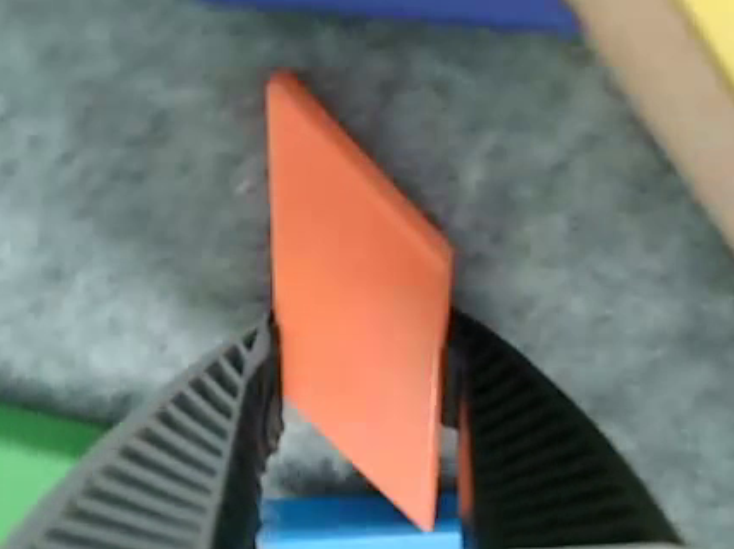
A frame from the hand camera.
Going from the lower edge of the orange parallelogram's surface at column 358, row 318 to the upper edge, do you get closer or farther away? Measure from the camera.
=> closer
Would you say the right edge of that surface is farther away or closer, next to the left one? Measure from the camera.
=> closer
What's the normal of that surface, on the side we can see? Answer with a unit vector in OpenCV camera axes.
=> [-0.31, 0.51, -0.80]
